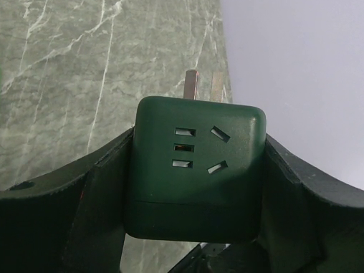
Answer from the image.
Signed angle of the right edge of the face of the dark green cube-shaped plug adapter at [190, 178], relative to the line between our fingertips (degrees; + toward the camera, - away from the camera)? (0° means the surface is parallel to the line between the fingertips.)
-7
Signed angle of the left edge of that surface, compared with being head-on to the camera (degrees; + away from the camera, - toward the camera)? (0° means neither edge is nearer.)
-2
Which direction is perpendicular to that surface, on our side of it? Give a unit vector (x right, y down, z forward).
[0.01, -0.02, -1.00]
